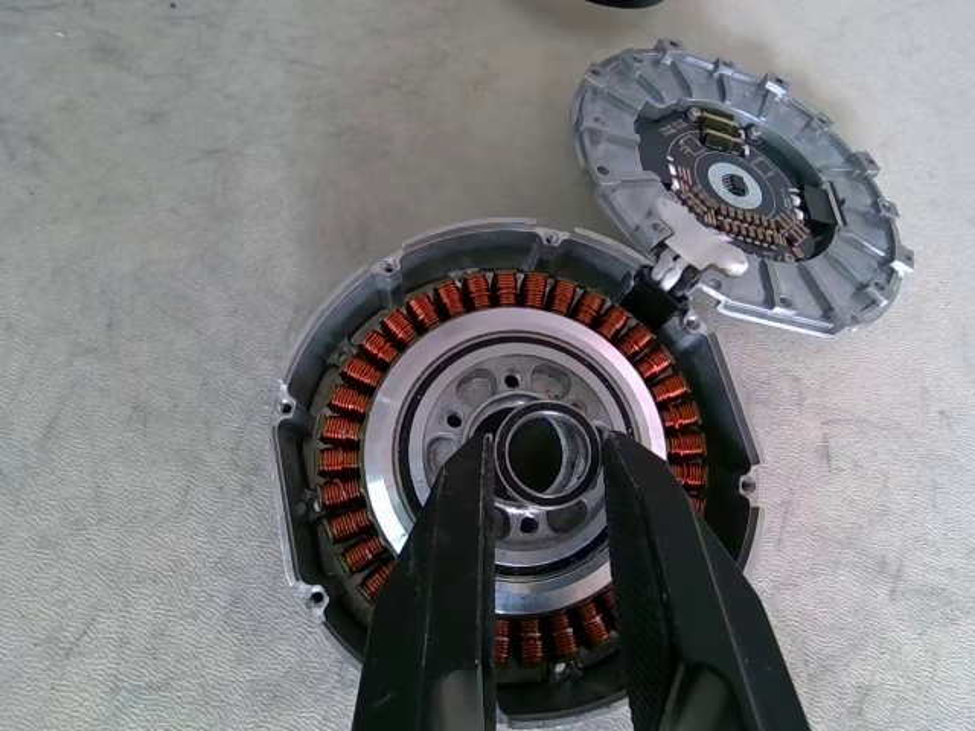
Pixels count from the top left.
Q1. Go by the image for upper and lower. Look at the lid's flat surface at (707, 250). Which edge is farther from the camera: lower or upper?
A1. The upper edge

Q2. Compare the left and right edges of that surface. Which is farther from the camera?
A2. The right edge

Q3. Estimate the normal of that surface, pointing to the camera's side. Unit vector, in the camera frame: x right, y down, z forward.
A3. [0.32, -0.48, -0.82]

